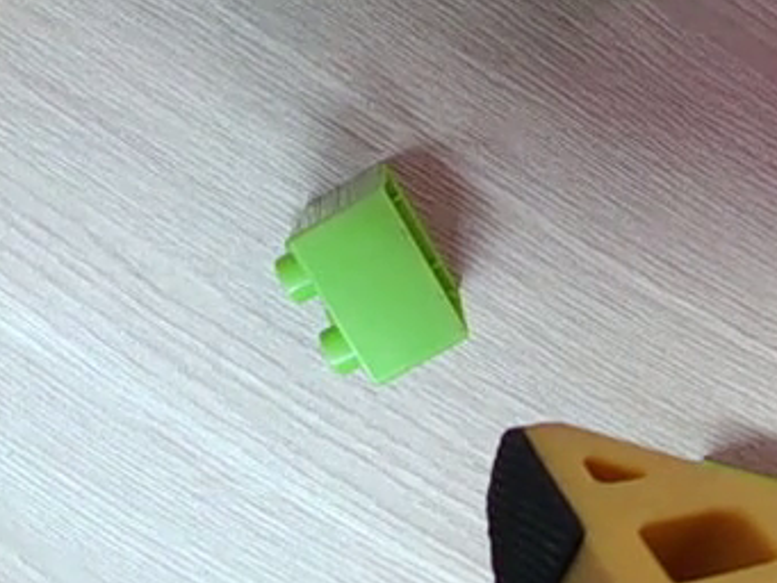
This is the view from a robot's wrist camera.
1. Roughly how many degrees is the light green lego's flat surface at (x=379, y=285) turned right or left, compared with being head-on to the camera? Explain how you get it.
Normal (right, down, forward): x=0.01, y=0.24, z=-0.97
Result: 0 deg
